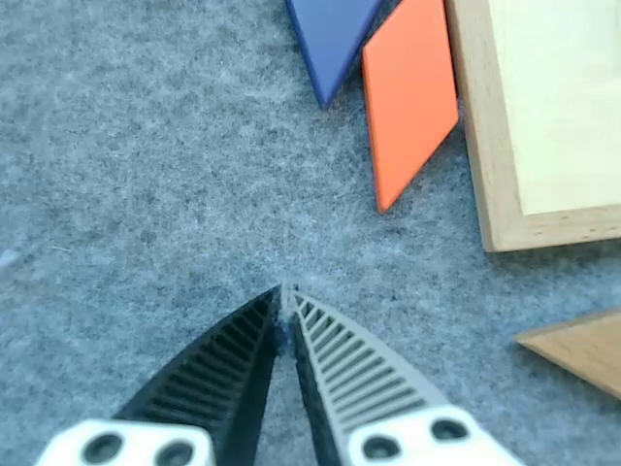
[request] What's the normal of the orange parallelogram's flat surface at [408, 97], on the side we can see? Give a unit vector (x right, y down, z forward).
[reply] x=0.02, y=-0.06, z=-1.00
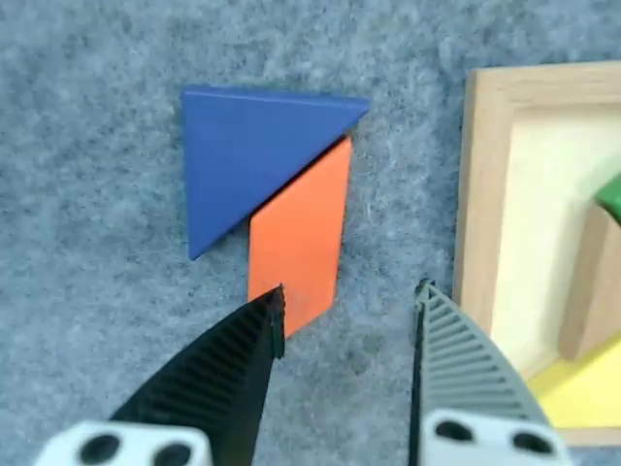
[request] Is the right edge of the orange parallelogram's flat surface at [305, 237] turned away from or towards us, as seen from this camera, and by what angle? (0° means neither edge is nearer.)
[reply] towards us by 3 degrees
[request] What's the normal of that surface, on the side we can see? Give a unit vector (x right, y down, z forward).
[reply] x=-0.04, y=0.39, z=-0.92
